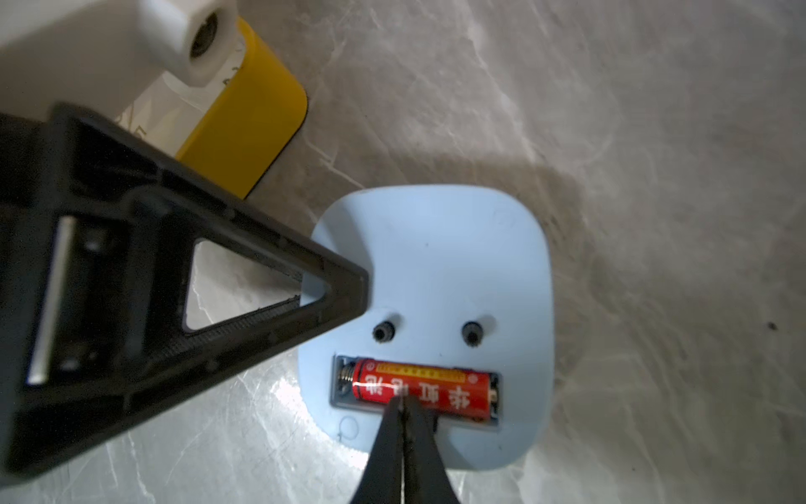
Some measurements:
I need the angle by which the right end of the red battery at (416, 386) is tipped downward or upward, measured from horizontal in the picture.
10° down

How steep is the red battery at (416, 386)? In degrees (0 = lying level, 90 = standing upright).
1°

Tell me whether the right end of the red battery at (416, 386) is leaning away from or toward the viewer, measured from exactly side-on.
toward

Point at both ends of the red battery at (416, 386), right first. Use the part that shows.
(497, 399) and (339, 373)

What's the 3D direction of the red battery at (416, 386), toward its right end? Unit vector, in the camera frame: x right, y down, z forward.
[0.97, 0.04, -0.24]

